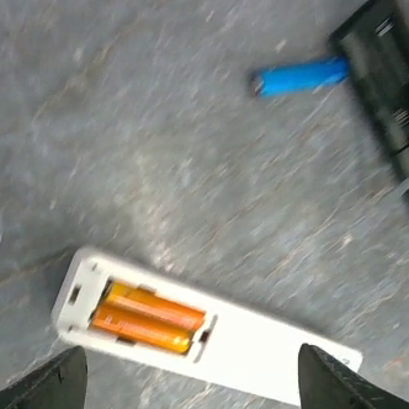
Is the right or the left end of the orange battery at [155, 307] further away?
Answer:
The right end.
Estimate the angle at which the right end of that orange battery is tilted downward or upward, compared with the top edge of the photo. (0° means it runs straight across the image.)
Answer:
19° downward.
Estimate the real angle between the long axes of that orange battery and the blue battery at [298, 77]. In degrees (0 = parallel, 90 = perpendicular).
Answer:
37°.
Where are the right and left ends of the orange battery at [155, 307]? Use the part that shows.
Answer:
[202, 323] and [106, 290]
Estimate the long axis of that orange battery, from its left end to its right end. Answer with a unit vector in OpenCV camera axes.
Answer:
(0.83, 0.39, 0.39)
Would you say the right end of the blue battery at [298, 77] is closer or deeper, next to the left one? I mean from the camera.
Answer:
Deeper.
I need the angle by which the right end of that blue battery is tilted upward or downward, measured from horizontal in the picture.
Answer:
10° upward.
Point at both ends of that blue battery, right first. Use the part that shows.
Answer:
[348, 69] and [251, 86]
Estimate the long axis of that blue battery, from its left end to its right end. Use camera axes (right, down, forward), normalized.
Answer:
(0.88, -0.23, 0.41)
